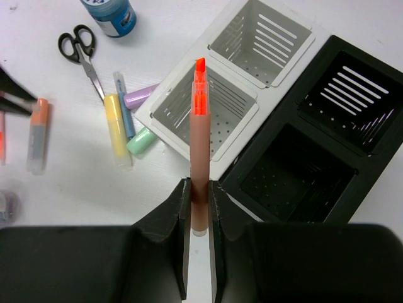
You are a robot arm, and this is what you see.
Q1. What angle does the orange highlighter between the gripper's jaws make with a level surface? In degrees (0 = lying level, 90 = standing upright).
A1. 31°

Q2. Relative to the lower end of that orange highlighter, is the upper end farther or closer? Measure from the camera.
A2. Closer

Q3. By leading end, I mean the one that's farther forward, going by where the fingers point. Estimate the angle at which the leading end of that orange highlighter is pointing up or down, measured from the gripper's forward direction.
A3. 61° up

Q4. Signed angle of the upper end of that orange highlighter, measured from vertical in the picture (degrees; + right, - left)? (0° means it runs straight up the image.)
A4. 1

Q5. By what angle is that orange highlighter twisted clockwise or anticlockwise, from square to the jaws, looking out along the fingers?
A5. 1° clockwise

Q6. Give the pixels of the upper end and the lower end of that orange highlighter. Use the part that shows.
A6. (201, 58) and (199, 235)

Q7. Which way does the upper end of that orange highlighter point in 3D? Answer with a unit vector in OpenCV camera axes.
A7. x=0.01, y=-0.94, z=-0.35

